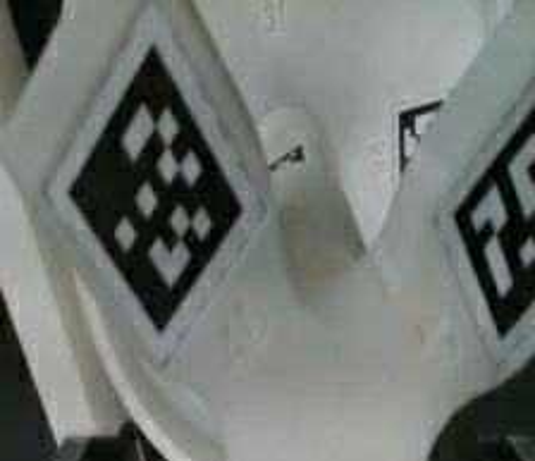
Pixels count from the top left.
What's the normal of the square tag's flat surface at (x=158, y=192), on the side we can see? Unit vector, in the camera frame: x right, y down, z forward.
[0.05, 0.32, -0.95]
